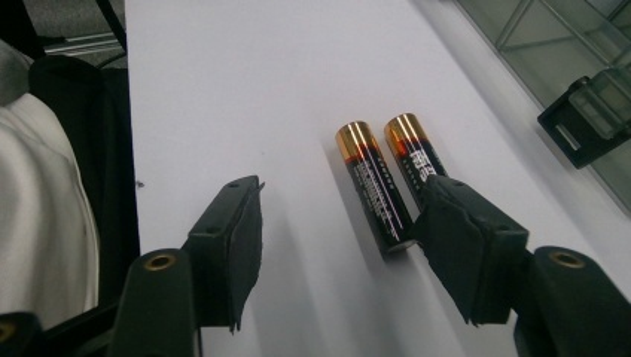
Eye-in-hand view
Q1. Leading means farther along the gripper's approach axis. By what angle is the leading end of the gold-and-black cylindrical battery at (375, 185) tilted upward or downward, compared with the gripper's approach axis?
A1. Up by 46 degrees

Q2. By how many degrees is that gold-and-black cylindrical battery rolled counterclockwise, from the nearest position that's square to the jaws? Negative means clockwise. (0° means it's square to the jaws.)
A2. 22

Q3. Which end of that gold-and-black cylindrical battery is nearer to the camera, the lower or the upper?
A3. Lower

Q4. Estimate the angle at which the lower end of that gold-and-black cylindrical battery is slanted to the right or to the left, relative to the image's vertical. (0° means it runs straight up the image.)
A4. Right by 22 degrees

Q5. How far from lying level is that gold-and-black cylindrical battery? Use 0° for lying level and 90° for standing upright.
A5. 1 degree

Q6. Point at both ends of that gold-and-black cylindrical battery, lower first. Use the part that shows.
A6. (401, 249) and (349, 123)

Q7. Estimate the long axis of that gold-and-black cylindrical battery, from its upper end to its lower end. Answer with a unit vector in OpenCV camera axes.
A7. [0.28, 0.86, -0.42]

